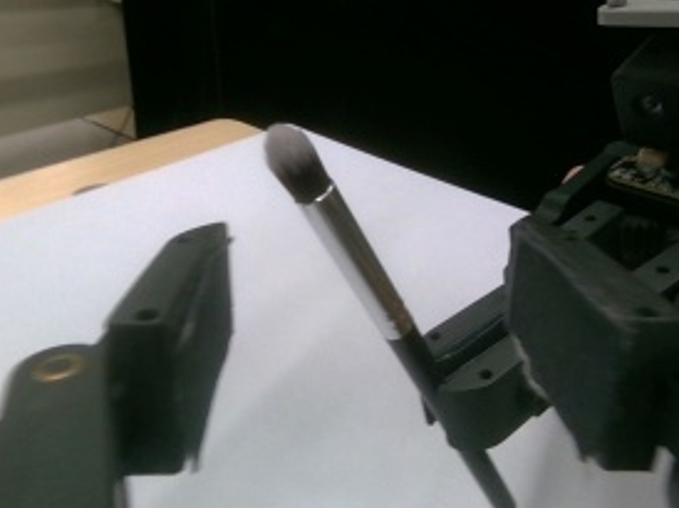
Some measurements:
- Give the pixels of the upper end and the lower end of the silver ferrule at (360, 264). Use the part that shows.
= (317, 194) and (404, 337)
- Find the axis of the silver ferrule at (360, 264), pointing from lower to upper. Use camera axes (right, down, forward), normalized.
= x=-0.42, y=-0.66, z=-0.62
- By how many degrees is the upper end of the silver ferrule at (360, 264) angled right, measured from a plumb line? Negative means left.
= -32
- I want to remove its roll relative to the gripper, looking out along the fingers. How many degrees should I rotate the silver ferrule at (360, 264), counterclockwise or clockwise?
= turn it 28 degrees clockwise
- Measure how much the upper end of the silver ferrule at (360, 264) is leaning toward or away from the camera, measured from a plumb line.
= 17 degrees toward the camera
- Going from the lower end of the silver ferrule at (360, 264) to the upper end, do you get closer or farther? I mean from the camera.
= closer
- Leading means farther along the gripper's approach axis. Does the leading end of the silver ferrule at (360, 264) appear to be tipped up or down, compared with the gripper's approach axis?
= down
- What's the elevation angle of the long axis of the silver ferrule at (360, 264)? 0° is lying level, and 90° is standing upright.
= 55 degrees
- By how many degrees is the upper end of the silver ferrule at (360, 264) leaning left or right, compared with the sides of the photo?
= 31 degrees left
